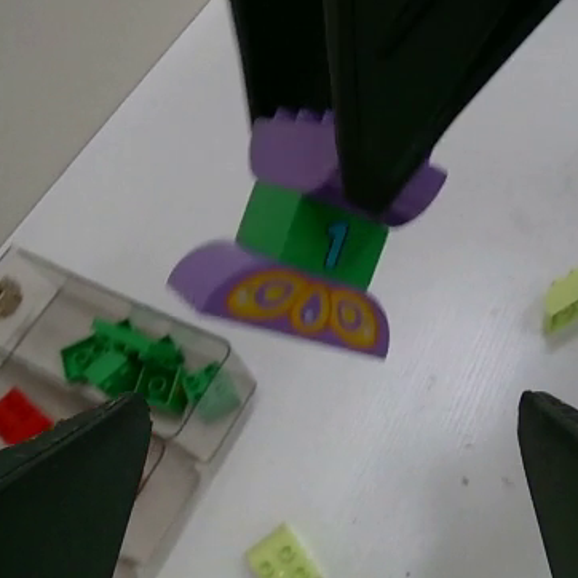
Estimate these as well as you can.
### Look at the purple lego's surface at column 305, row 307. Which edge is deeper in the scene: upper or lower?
Lower

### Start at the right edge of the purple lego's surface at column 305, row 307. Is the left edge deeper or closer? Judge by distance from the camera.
Closer

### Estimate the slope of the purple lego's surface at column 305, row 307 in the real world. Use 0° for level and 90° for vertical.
60 degrees

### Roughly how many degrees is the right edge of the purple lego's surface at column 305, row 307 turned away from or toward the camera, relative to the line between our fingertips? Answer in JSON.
{"direction": "away", "degrees": 33}

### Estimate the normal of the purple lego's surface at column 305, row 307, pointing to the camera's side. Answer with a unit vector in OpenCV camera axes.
x=0.46, y=0.16, z=-0.87

